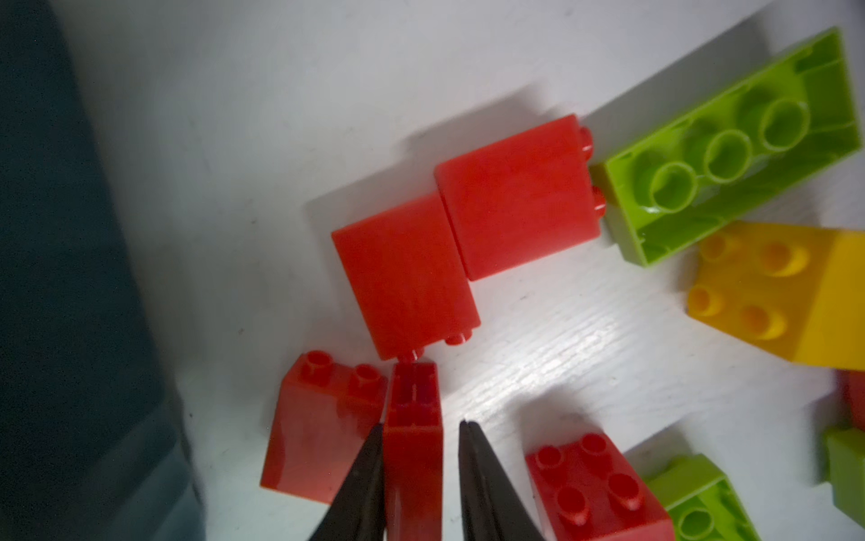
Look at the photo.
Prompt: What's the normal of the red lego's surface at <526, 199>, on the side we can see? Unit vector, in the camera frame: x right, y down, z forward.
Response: [0.03, 0.22, -0.97]

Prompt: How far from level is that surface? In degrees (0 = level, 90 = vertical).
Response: 0°

